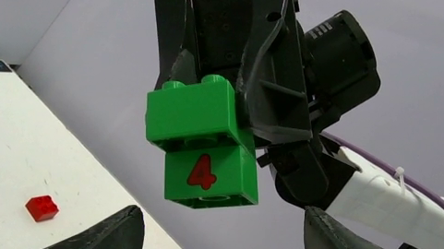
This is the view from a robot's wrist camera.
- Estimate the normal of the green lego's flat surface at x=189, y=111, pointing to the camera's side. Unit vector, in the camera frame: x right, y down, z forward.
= (-0.27, -0.25, -0.93)
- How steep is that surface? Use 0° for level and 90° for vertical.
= 79 deg
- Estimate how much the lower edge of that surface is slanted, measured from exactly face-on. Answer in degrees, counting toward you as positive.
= 17
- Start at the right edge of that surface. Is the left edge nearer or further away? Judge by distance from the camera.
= further away
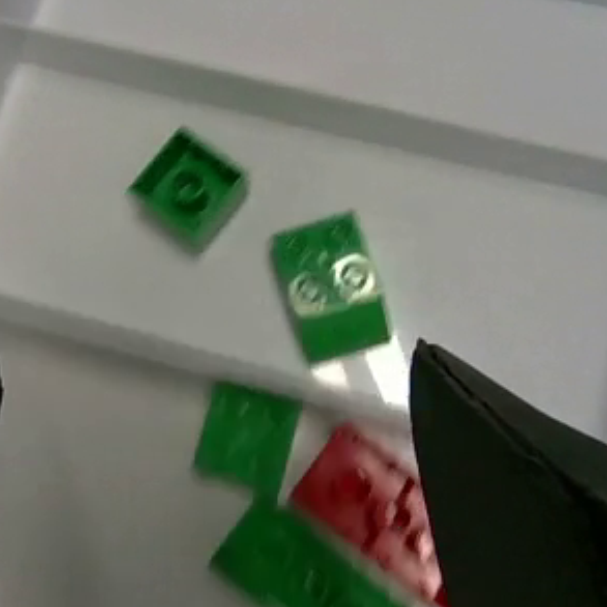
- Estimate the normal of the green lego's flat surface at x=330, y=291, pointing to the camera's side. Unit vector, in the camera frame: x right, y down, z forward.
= (0.01, -0.26, -0.97)
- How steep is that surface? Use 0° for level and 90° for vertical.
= 6 deg
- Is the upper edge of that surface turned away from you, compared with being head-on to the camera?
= yes
